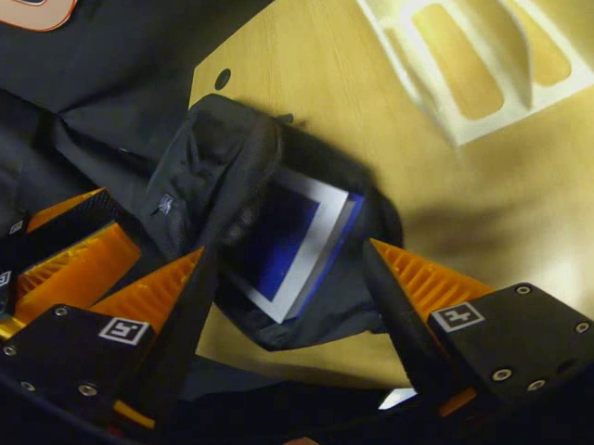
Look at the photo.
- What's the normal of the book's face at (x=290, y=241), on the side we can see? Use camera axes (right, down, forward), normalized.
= (-0.64, 0.03, -0.77)
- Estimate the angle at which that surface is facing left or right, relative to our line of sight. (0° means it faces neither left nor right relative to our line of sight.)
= 41 degrees left
